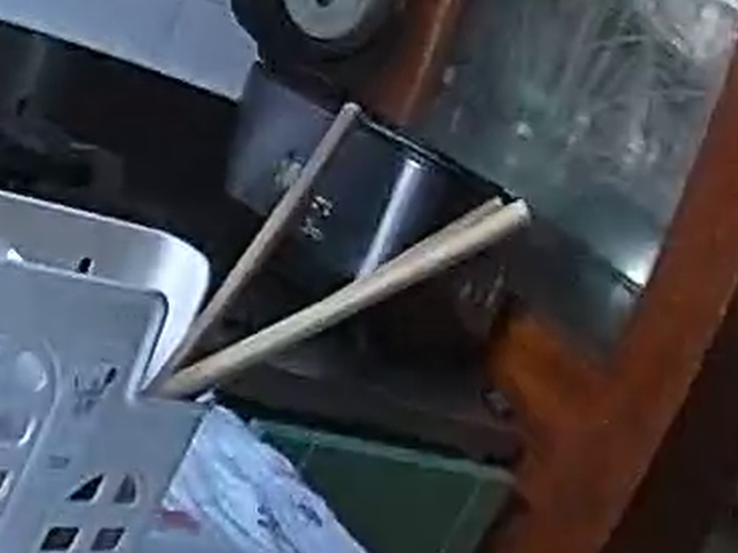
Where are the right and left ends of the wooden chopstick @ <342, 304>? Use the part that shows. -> <528, 204> and <150, 402>
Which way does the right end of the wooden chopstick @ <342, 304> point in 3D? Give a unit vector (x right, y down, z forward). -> x=0.88, y=-0.45, z=-0.16
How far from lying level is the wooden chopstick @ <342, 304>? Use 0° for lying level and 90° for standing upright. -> 53 degrees
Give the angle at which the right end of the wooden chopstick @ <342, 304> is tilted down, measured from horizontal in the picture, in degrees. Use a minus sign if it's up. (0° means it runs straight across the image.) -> -28
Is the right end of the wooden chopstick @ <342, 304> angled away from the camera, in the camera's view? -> No
